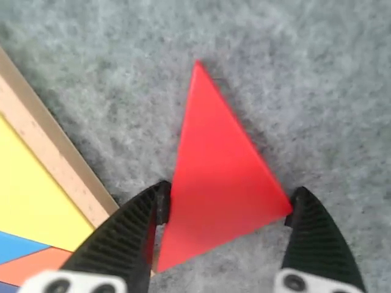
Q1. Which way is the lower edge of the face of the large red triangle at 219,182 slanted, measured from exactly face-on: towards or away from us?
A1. away

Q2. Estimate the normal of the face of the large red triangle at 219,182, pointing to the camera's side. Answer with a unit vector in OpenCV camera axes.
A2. (-0.07, 0.48, -0.88)

